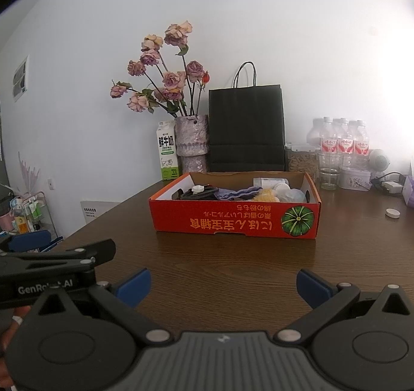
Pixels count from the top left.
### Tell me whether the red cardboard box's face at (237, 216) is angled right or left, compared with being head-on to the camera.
left

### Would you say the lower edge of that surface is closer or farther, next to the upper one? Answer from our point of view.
farther

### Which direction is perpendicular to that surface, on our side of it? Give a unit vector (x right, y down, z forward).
(-0.28, 0.39, -0.88)

